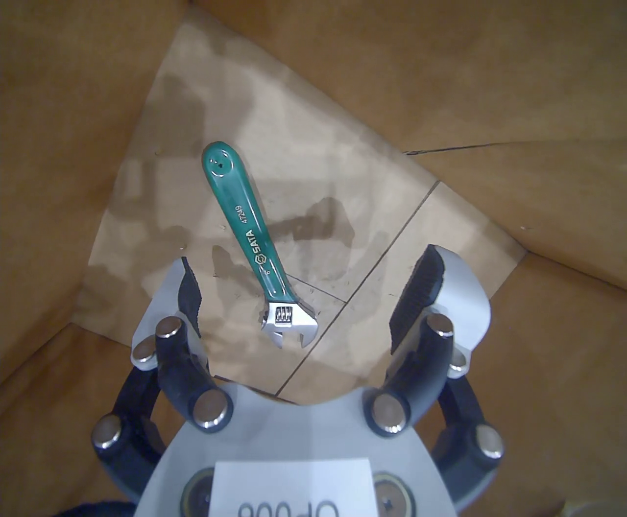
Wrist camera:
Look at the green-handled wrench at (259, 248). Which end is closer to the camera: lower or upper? upper
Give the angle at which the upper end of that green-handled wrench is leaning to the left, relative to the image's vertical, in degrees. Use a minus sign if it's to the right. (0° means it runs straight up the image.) 23
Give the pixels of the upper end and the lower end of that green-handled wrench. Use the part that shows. (214, 142) and (301, 348)
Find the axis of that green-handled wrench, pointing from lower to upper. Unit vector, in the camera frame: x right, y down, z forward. (-0.28, -0.86, -0.43)
